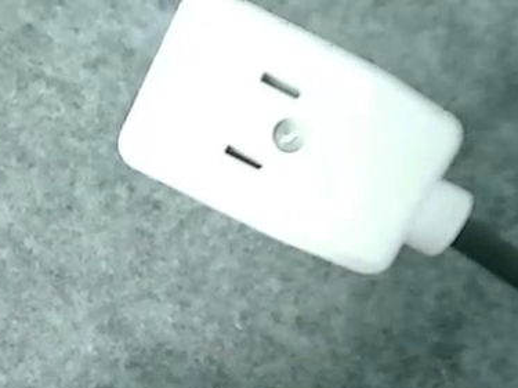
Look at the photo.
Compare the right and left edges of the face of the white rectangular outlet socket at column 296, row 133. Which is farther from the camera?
Right
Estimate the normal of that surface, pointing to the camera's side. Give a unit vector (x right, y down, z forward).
(0.13, -0.05, -0.99)
